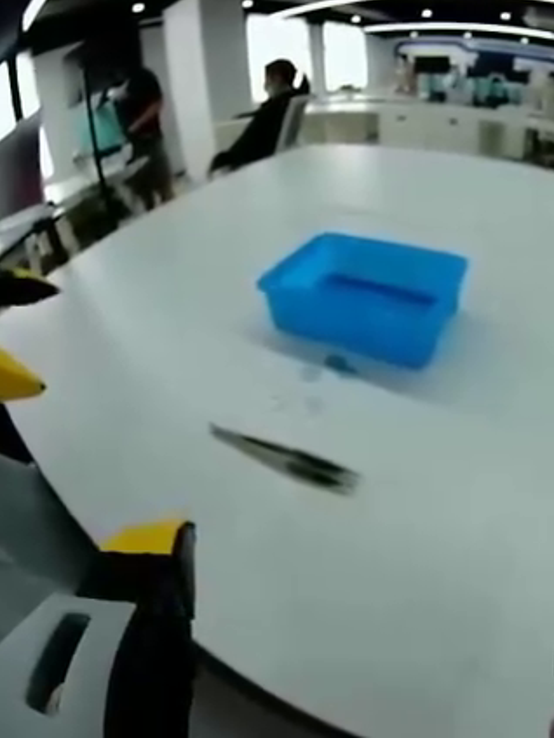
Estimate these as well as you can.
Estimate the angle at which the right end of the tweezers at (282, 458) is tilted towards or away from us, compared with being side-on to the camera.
26 deg towards
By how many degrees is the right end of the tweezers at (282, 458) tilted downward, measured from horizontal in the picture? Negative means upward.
21
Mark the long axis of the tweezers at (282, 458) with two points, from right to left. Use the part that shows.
(356, 484) and (209, 428)
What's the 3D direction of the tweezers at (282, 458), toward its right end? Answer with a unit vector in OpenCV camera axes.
x=0.84, y=0.23, z=-0.50
